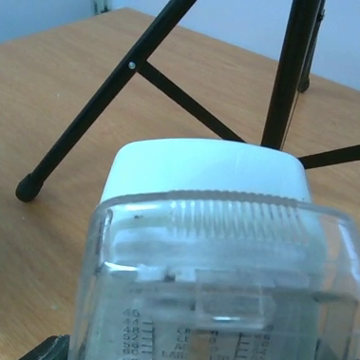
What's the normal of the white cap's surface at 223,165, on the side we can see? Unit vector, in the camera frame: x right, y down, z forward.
x=0.04, y=-0.70, z=-0.71
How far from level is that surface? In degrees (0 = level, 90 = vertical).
6°
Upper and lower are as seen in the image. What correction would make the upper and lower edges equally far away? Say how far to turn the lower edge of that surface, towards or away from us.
turn it away from us by 47°
